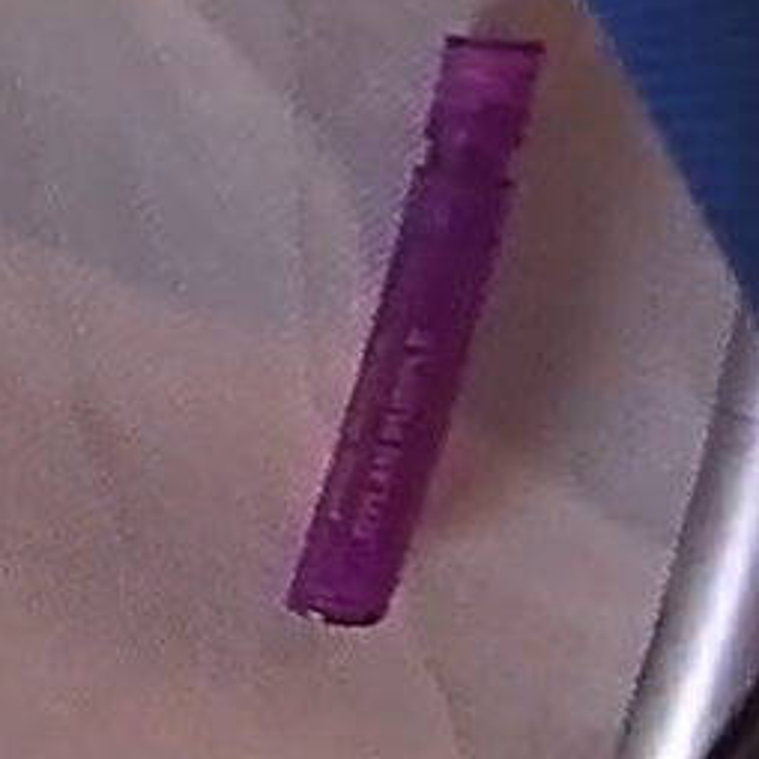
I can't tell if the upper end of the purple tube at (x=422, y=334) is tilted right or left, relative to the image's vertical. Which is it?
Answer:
Right.
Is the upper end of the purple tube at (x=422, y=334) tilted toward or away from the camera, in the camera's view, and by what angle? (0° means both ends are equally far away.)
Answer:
5° toward the camera.
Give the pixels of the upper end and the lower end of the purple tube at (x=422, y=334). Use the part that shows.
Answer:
(x=496, y=37) and (x=332, y=623)
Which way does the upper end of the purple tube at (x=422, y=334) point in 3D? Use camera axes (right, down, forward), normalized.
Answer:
(0.22, -0.97, -0.12)
